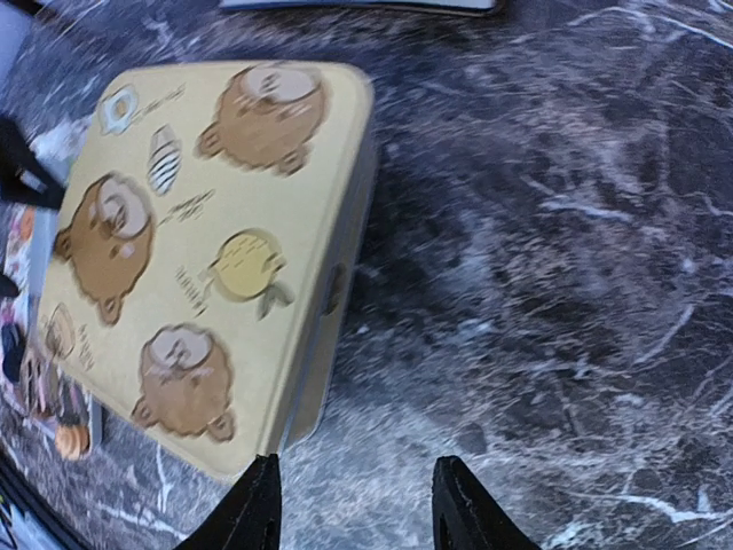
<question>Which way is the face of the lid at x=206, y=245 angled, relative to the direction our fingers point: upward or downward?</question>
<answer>upward</answer>
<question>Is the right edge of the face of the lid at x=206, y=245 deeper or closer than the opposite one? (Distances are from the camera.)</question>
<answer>closer</answer>
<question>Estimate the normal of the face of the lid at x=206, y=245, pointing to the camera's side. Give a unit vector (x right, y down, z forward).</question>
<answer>[-0.25, -0.13, -0.96]</answer>
